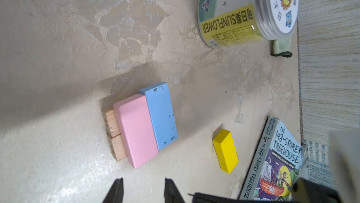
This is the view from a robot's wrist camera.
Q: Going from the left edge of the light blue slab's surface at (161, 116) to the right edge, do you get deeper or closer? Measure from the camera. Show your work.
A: Normal (right, down, forward): [0.69, 0.12, -0.72]
Result: deeper
